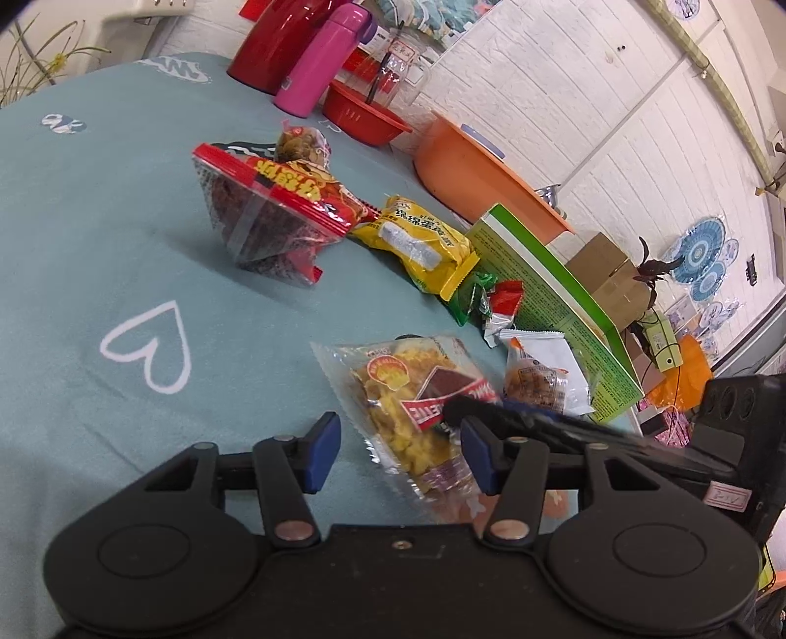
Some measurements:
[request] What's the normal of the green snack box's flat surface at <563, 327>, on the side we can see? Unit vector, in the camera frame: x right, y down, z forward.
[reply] (-0.37, 0.39, -0.84)
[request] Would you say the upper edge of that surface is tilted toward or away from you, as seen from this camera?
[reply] Toward.
